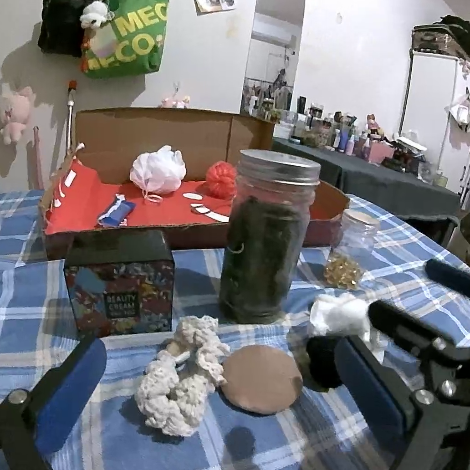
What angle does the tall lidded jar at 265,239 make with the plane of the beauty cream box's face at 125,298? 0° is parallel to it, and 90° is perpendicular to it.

4°.

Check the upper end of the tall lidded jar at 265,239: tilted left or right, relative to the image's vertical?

Right.

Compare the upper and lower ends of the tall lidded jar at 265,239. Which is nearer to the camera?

Upper.

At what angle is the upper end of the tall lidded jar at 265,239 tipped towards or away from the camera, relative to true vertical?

Away by 2°.

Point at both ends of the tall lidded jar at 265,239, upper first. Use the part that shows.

278,152 and 250,326

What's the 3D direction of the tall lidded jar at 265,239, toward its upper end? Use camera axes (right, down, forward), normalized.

x=0.10, y=-0.91, z=-0.40

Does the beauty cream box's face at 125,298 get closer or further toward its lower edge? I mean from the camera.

Further.

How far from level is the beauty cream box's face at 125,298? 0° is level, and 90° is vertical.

90°.

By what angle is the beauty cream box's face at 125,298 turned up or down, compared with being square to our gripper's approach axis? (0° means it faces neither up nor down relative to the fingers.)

Down by 18°.

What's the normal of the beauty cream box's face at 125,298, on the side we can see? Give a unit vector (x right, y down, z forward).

x=0.36, y=0.46, z=-0.81

